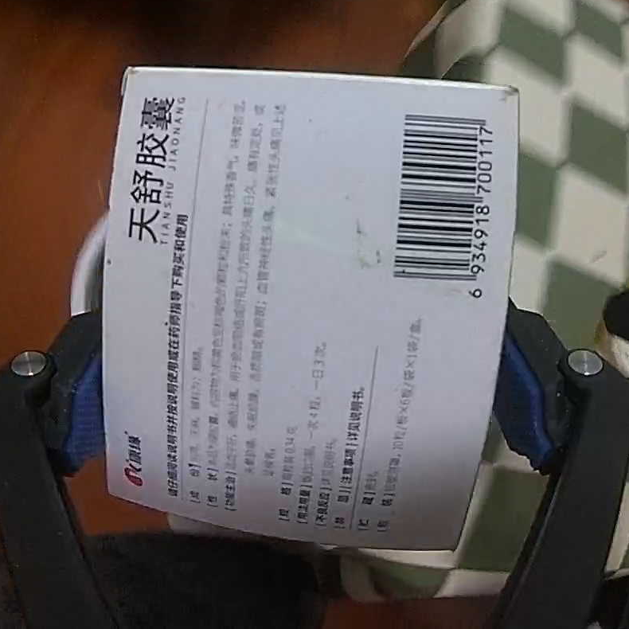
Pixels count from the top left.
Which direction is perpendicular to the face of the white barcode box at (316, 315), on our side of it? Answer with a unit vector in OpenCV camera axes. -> x=-0.15, y=0.17, z=-0.97
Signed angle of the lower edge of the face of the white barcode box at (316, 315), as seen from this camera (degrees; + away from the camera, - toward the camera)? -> 10
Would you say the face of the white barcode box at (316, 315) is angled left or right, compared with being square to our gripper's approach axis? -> left
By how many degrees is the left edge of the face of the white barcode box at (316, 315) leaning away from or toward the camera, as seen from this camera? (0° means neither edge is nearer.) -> 9 deg away from the camera
